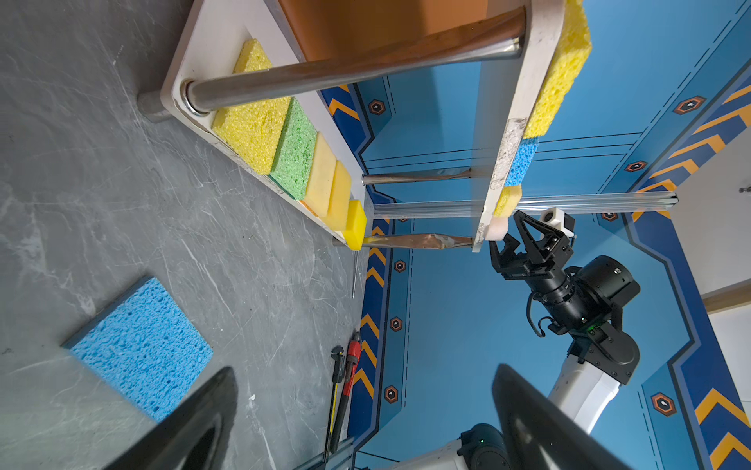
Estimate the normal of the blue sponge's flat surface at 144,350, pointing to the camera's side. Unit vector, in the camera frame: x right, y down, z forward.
(0.96, 0.00, -0.28)
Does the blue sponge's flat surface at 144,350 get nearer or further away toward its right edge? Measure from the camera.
further away
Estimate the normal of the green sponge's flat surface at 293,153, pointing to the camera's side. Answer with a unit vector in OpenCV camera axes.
(0.96, 0.00, -0.27)
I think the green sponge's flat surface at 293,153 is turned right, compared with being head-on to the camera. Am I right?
yep
